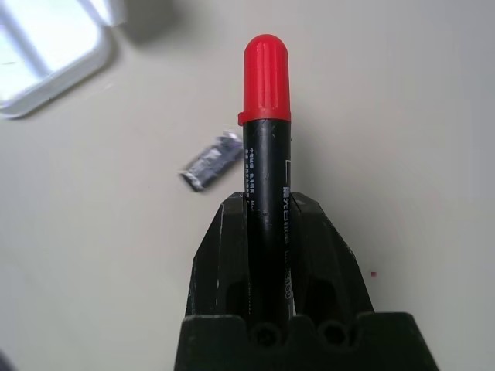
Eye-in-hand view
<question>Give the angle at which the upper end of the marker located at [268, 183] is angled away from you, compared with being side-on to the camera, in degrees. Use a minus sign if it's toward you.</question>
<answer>2</answer>
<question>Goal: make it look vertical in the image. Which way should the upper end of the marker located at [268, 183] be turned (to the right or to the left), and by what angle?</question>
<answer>Turn it right by 2°</answer>
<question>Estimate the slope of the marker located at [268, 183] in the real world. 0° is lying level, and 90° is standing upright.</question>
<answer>1°</answer>
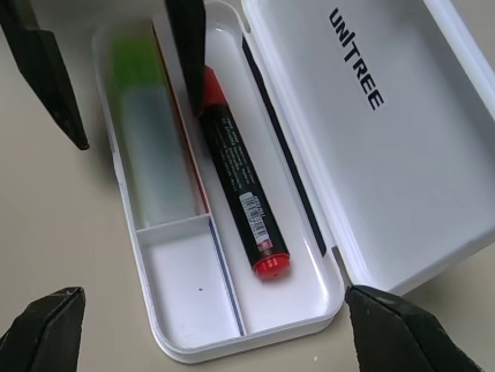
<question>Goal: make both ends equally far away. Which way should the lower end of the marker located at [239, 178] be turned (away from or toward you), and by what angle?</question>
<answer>Turn it away from me by 31°</answer>
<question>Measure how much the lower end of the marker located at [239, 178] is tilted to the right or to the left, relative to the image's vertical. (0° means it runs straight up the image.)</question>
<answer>Right by 21°</answer>
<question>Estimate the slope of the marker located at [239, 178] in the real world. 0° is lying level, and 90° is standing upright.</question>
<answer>1°</answer>
